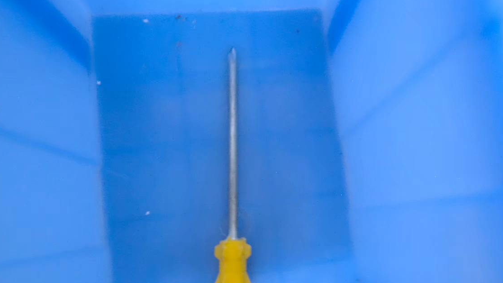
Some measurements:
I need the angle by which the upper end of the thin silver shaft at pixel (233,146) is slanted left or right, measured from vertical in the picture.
0°
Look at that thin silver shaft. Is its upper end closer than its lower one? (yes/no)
no
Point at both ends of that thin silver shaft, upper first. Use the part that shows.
(233,48) and (233,239)
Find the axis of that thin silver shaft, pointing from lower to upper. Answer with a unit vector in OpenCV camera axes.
x=0.00, y=-0.98, z=0.21
